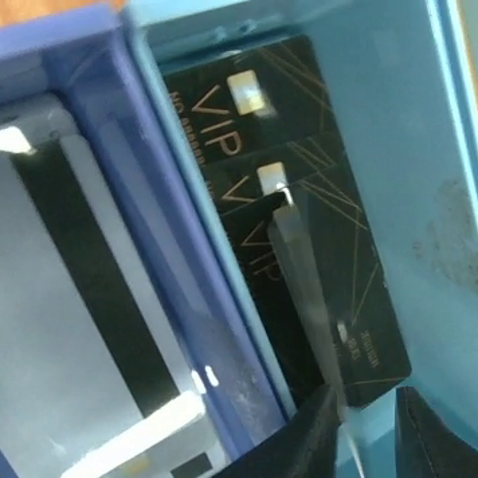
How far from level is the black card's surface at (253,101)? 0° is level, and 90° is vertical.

1 degree

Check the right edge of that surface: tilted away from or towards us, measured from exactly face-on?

away from us

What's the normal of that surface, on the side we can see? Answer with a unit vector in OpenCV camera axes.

[0.39, 0.05, -0.92]

